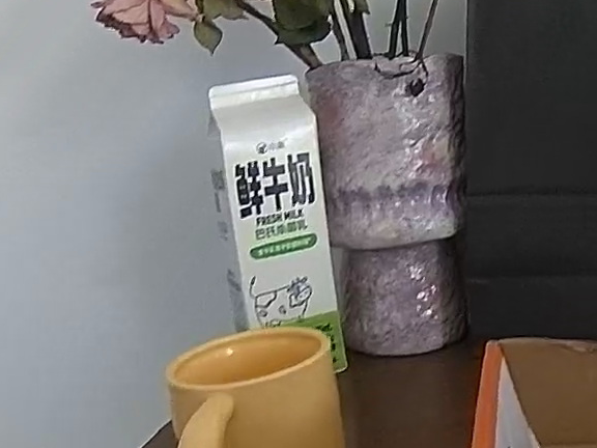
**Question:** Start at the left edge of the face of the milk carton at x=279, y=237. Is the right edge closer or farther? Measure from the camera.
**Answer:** farther

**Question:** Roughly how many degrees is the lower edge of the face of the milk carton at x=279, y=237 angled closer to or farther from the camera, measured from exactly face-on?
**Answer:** 6 degrees farther

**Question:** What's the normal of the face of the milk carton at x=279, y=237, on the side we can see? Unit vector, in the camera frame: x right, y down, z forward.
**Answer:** (0.27, 0.08, -0.96)

